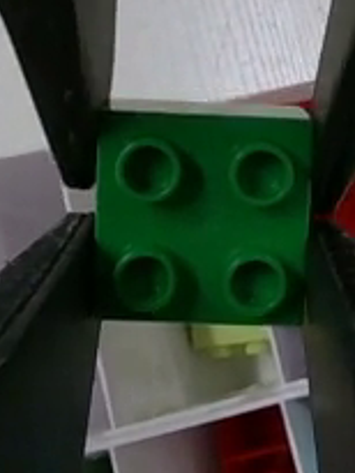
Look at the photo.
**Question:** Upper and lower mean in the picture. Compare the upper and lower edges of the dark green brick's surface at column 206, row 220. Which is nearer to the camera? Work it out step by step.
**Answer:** Normal (right, down, forward): [-0.04, 0.16, -0.99]
Result: Upper

